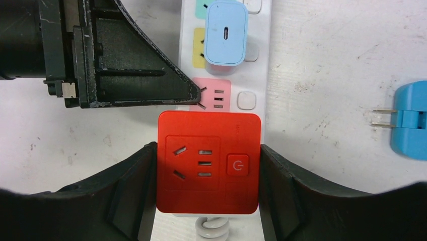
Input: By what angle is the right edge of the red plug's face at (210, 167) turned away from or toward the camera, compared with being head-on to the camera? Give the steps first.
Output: Normal (right, down, forward): (0.01, 0.00, -1.00)
Result: 0 degrees
